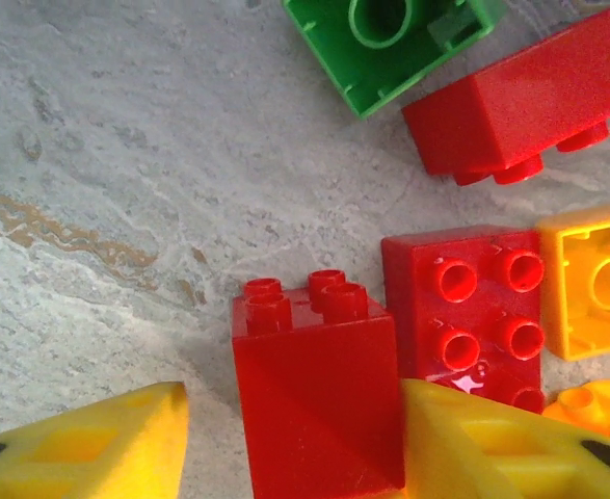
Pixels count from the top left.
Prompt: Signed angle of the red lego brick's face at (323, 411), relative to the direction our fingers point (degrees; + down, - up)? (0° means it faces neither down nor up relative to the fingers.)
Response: -18

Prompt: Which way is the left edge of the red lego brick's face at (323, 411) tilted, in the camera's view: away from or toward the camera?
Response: toward the camera

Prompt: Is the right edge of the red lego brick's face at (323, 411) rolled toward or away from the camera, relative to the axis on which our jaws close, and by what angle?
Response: 4 deg away from the camera

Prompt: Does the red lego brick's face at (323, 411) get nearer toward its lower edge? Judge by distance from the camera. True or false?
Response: false

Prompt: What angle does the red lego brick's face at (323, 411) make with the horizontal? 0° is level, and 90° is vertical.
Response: 4 deg

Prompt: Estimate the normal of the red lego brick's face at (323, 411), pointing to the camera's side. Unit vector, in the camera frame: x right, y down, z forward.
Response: x=0.10, y=0.13, z=-0.99

